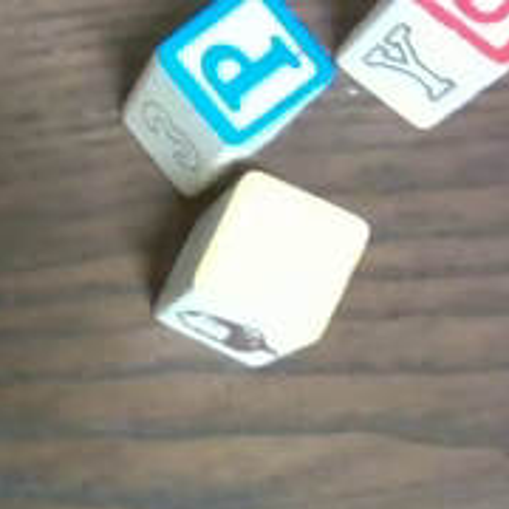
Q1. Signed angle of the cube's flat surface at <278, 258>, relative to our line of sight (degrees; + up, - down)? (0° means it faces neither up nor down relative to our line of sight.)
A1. 17

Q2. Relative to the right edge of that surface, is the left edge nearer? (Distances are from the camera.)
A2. Yes

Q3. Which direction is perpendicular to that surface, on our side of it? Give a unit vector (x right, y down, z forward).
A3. x=0.37, y=-0.28, z=-0.89

